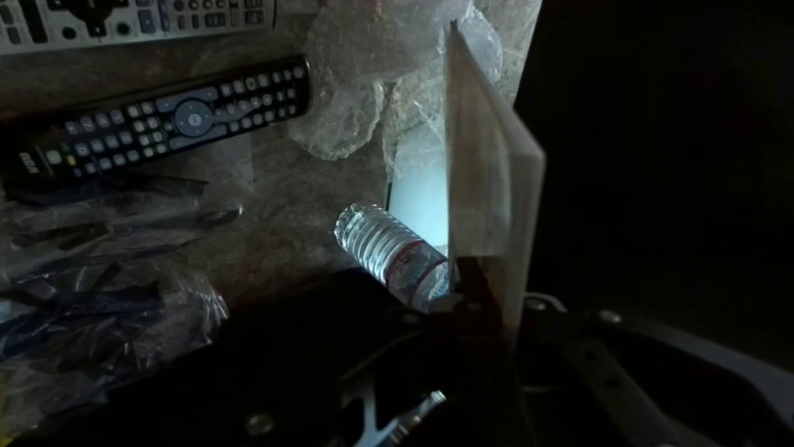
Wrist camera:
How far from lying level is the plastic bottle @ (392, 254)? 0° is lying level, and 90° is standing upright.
85°.
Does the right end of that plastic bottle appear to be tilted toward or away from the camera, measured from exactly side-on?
Toward.
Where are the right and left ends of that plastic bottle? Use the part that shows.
(442, 296) and (343, 211)
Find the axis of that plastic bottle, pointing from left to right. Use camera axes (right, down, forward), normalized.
(0.60, 0.46, -0.65)
